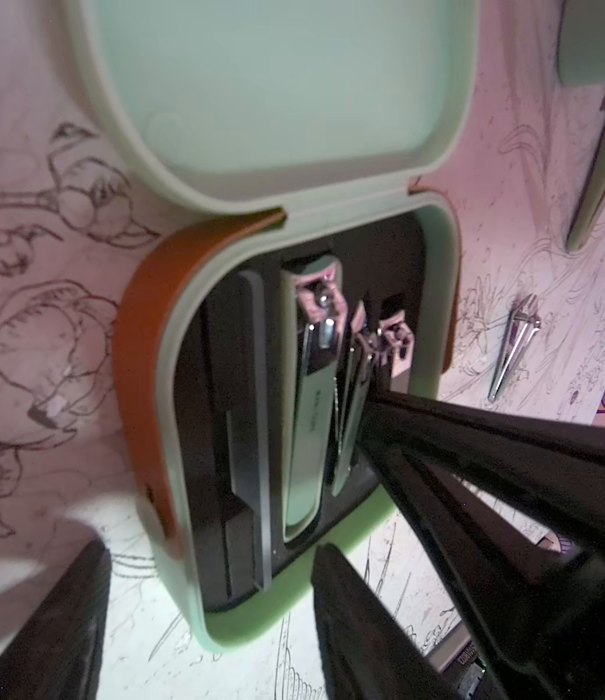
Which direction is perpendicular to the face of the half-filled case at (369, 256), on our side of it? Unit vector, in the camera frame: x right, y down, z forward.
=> x=0.71, y=0.30, z=-0.64
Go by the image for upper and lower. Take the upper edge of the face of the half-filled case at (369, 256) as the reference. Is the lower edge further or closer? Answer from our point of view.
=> Further
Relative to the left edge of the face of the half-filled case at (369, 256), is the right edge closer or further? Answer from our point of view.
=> Further
